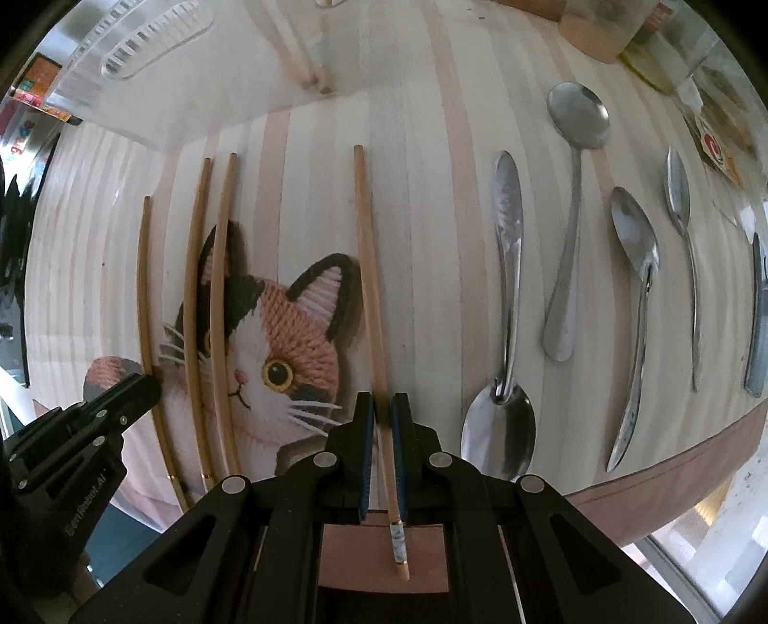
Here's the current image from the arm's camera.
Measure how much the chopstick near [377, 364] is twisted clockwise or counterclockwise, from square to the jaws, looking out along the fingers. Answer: Counterclockwise by 6°.
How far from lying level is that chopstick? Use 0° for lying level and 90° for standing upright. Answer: 1°.
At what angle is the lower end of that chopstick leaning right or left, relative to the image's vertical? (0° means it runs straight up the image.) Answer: Right by 6°.
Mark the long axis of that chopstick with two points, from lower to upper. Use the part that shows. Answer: [401, 580] and [357, 145]
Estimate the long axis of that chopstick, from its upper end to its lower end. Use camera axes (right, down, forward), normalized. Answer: [0.10, 0.99, -0.04]
